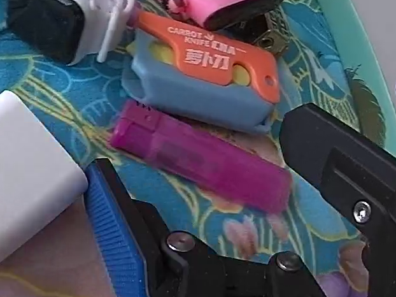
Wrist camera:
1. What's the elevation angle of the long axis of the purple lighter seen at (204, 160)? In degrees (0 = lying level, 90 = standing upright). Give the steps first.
Ends: left (116, 119); right (289, 200)
Axis, right to left (right, down, forward): [-0.87, -0.41, -0.28]
Up: [0.45, -0.34, -0.83]
Result: 1 degree
